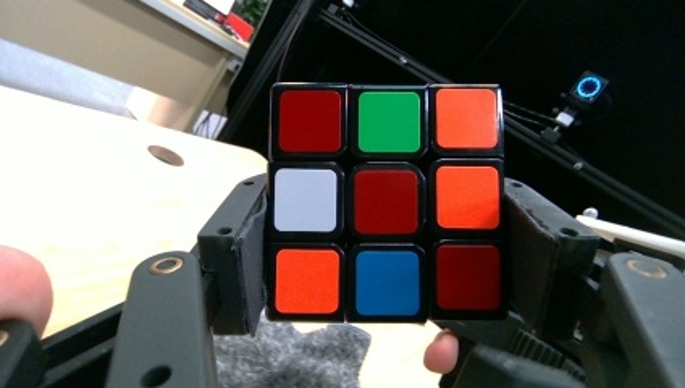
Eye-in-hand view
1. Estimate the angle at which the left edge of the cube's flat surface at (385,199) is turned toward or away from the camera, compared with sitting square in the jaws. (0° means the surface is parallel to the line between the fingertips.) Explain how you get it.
Normal (right, down, forward): [-0.02, -0.09, -1.00]
Line between the fingertips: [1.00, 0.00, 0.00]
Result: 1 degree away from the camera.
